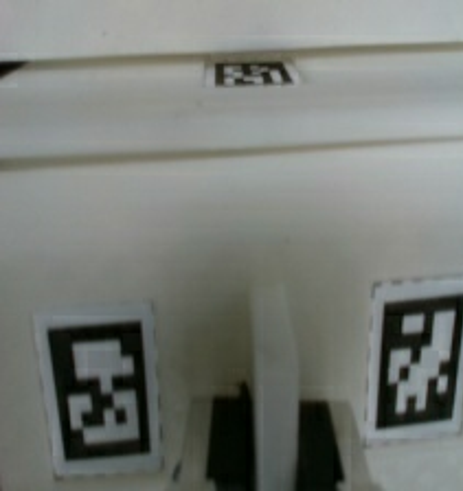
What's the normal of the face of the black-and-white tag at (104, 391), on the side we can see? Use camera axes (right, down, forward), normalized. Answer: x=0.11, y=0.40, z=-0.91
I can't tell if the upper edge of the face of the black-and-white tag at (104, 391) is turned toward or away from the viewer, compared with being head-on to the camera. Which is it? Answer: toward the viewer
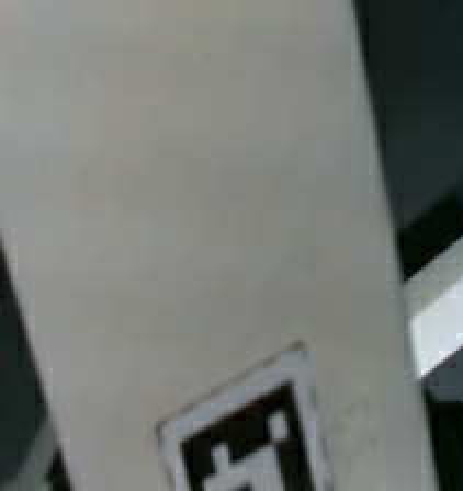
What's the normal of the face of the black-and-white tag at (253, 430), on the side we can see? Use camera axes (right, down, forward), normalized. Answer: x=-0.10, y=0.20, z=-0.97
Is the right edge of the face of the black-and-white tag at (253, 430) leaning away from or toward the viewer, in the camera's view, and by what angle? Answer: toward the viewer by 3°
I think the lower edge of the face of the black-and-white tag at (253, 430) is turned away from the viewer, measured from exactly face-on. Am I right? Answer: yes
